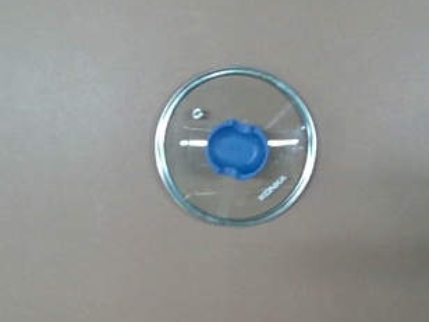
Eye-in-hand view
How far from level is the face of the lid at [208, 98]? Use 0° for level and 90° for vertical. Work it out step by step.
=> Normal (right, down, forward): x=-0.03, y=0.05, z=-1.00
Up: x=-0.03, y=0.05, z=-1.00
Result: 0 deg.
